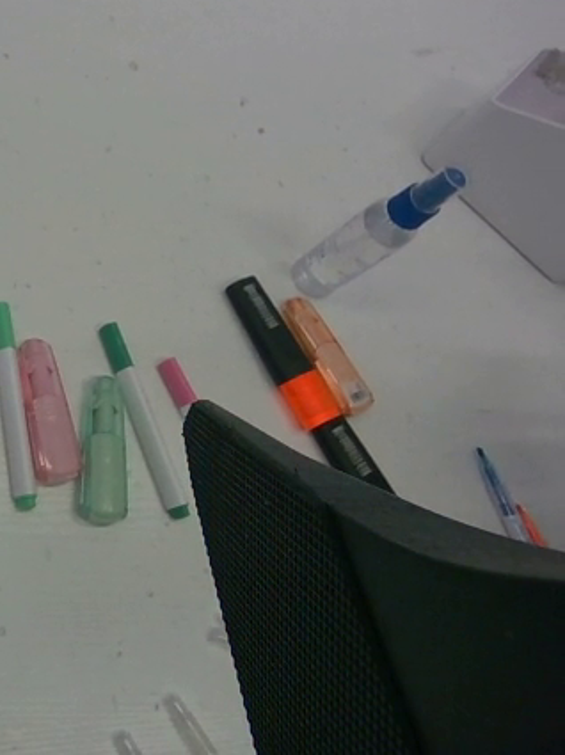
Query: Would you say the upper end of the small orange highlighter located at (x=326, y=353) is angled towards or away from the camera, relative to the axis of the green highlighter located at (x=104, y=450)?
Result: towards the camera
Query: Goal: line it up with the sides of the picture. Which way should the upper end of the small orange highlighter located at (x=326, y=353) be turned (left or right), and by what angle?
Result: turn it 33° right
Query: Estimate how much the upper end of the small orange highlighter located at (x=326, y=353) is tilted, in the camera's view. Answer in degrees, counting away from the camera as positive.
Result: 5
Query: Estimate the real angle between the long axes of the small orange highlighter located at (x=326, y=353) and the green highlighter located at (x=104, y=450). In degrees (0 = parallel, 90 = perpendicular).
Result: 29°
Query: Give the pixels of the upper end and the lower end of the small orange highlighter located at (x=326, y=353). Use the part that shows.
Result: (x=290, y=299) and (x=363, y=410)
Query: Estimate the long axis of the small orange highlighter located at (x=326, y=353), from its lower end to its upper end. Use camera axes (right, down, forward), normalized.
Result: x=-0.50, y=-0.86, z=0.09
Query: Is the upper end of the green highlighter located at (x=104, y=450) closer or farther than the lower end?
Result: farther
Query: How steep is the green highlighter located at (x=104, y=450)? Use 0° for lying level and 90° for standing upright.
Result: 5°
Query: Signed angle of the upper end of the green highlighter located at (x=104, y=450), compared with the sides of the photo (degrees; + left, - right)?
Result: 0
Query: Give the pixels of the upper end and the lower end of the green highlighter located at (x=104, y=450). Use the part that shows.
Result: (x=104, y=377) and (x=104, y=524)
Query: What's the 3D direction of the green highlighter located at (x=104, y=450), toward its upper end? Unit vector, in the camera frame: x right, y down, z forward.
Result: x=-0.10, y=-0.92, z=0.39
